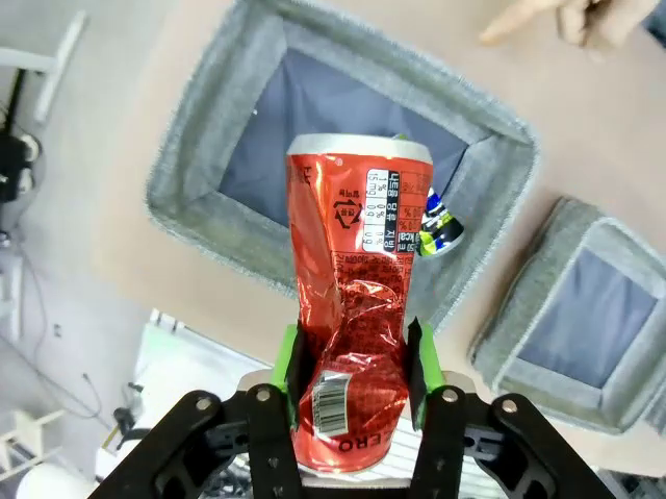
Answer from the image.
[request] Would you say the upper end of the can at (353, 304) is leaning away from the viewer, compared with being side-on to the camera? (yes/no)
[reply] no
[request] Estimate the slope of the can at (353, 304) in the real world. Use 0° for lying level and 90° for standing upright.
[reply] 6°
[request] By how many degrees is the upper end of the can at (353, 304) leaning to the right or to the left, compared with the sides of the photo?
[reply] 3° to the right
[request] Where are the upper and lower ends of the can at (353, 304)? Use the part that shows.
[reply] (361, 135) and (343, 473)
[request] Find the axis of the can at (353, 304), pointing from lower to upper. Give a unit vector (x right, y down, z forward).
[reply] x=0.04, y=-0.99, z=-0.14
